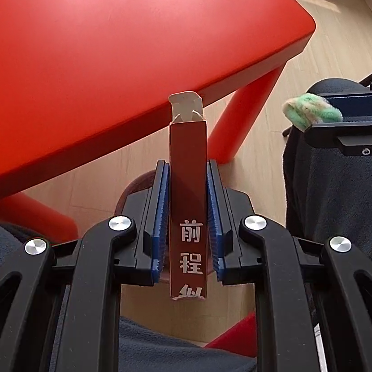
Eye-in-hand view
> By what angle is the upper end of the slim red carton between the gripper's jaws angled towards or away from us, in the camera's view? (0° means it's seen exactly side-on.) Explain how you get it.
Ends: upper (190, 91); lower (188, 300)
Axis, lower to upper (right, down, forward): x=0.01, y=-1.00, z=0.08
Result: 3° away from us
